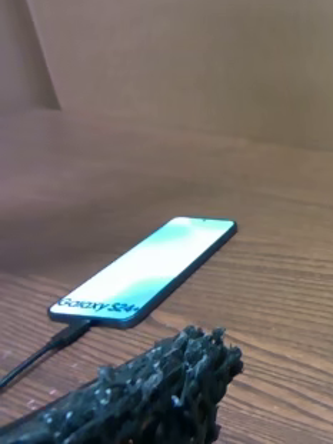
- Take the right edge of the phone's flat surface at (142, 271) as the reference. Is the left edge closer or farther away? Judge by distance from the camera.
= Farther away
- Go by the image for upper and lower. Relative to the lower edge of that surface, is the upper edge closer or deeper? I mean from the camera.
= Deeper
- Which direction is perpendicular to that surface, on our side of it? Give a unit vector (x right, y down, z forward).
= (-0.24, -0.87, -0.42)
